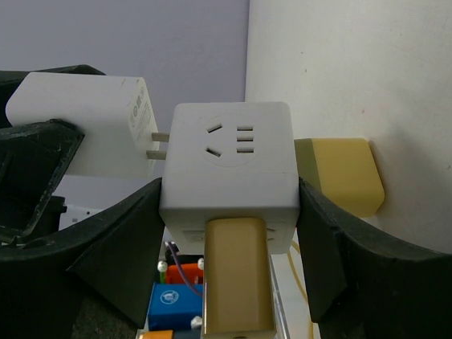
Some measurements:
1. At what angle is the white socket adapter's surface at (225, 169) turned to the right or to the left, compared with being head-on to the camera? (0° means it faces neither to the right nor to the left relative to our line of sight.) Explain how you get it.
Normal (right, down, forward): x=-0.02, y=-0.52, z=-0.86
Result: 2° to the left
